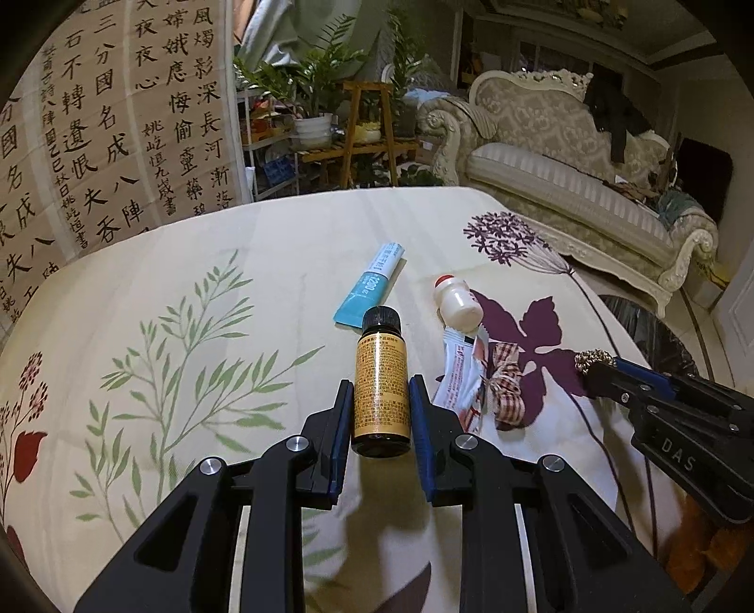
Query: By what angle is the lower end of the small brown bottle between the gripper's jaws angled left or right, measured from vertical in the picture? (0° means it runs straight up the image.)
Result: 0°
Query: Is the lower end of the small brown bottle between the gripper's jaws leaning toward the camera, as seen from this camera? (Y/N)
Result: Y
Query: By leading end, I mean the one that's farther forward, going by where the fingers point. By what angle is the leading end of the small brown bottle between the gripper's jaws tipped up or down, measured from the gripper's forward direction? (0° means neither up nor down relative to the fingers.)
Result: Up by 30°
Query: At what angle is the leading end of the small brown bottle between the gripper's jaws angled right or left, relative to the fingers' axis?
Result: 0°
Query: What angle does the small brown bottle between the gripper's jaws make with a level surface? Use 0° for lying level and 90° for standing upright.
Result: 1°
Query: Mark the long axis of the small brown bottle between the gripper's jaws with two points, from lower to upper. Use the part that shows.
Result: x=381, y=458 and x=380, y=305
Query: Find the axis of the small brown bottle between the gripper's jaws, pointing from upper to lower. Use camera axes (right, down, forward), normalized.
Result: [0.00, 0.69, -0.73]
